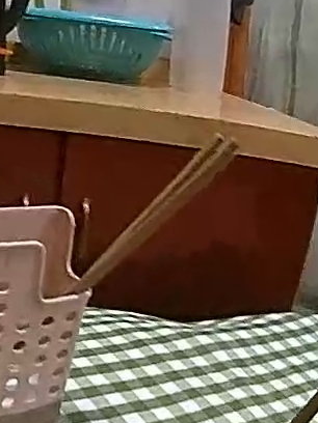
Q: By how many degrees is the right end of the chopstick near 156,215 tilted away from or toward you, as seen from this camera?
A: 14° toward me
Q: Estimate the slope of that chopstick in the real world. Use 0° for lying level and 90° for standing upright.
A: 54°
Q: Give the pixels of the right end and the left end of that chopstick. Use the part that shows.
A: 231,138 and 77,288
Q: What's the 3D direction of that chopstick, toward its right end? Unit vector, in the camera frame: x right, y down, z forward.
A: [0.71, -0.66, -0.24]
